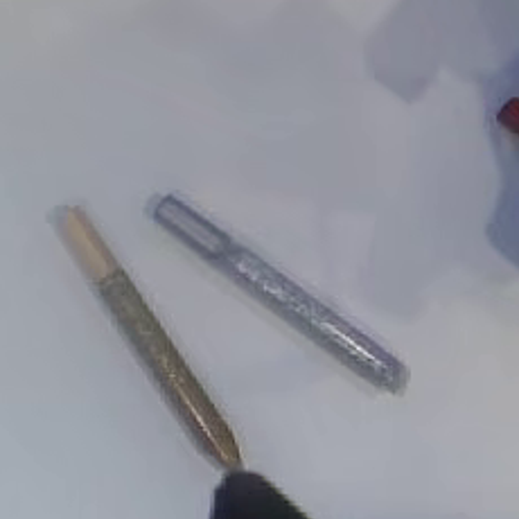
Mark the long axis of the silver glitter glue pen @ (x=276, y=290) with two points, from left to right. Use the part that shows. (x=156, y=202) and (x=405, y=385)
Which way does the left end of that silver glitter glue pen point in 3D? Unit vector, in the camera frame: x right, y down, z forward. [-0.79, -0.60, -0.16]
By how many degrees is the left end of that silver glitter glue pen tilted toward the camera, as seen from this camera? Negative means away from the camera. 11
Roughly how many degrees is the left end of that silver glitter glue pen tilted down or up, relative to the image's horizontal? Up by 36°
